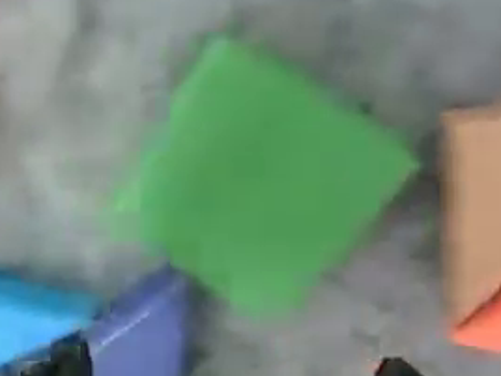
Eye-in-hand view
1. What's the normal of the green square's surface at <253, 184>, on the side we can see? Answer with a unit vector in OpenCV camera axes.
x=0.07, y=0.46, z=-0.89
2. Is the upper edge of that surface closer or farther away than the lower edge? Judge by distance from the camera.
Closer.
